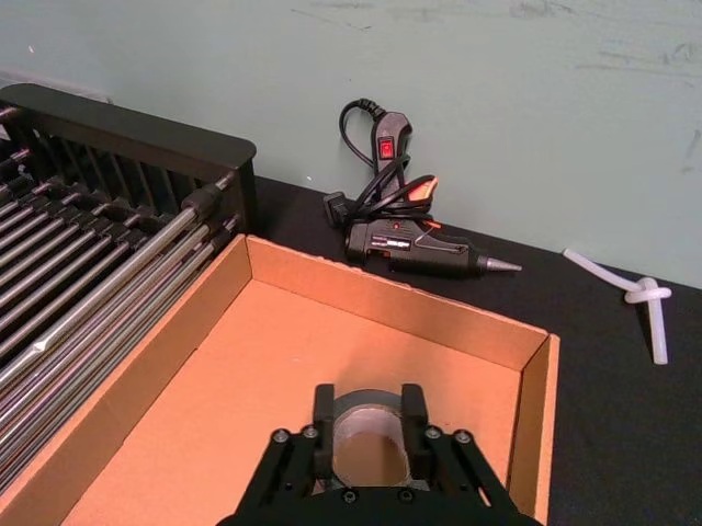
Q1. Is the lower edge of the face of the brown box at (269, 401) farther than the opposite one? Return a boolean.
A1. False

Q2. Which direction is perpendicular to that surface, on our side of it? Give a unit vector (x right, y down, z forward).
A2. x=0.04, y=-0.72, z=-0.70

